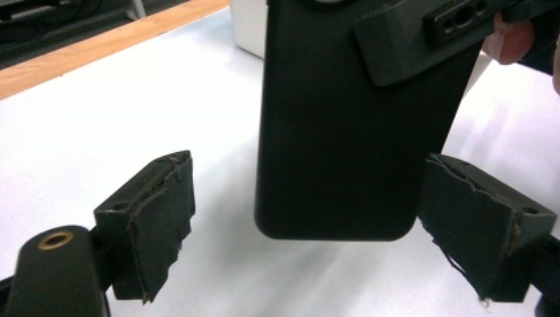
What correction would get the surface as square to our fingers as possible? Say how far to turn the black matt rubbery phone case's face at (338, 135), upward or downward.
turn it 7° upward

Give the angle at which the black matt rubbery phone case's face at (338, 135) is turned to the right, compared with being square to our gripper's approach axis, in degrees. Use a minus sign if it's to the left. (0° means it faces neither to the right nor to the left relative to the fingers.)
1

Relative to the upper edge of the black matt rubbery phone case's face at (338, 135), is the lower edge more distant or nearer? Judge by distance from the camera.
more distant

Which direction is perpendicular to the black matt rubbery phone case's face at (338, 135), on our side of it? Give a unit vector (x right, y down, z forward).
[0.02, 0.43, -0.90]

